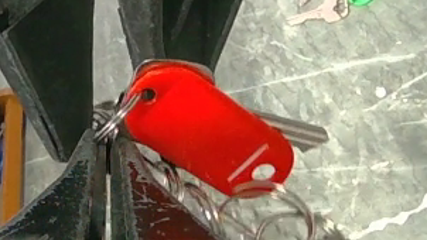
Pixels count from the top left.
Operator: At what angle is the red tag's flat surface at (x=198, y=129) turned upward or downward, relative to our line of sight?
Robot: down by 28°
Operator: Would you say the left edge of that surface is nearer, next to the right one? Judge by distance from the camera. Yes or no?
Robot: yes
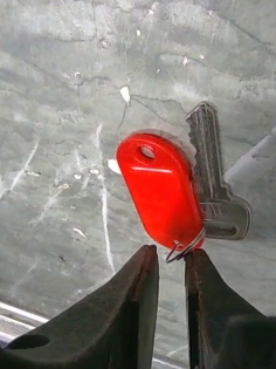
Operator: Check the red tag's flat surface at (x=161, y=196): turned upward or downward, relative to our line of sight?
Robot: down
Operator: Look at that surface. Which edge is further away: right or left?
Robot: left
